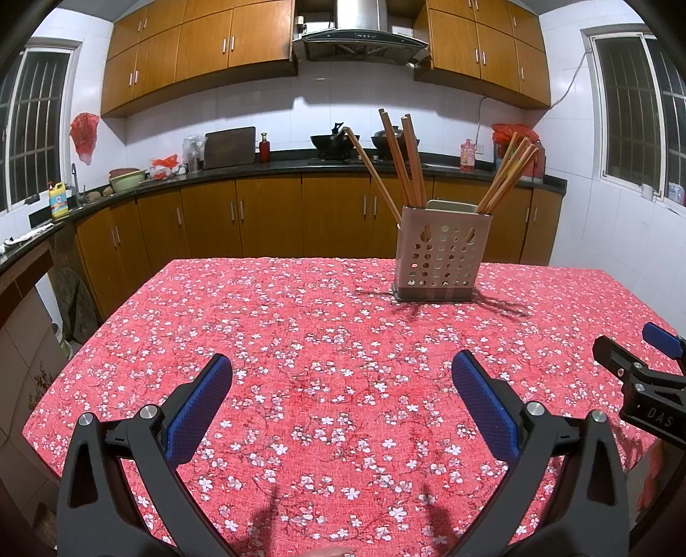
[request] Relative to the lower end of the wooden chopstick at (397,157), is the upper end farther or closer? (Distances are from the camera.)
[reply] closer
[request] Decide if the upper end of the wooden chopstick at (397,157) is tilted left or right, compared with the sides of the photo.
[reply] left
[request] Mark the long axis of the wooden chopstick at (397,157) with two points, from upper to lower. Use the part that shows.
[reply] (381,108) and (411,207)
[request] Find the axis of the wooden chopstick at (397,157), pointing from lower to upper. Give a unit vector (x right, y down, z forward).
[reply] [-0.33, -0.77, -0.54]
